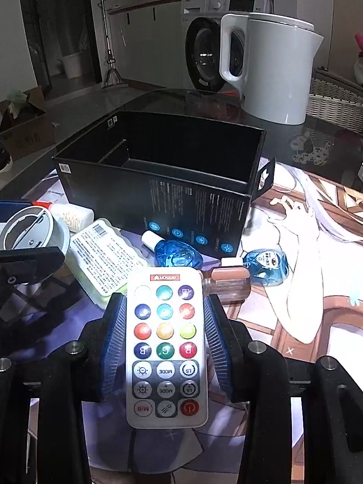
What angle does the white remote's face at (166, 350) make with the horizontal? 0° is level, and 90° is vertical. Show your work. Normal (right, down, forward): x=0.09, y=-0.50, z=-0.86
Up: x=0.00, y=-0.64, z=-0.76
Result: 12 degrees
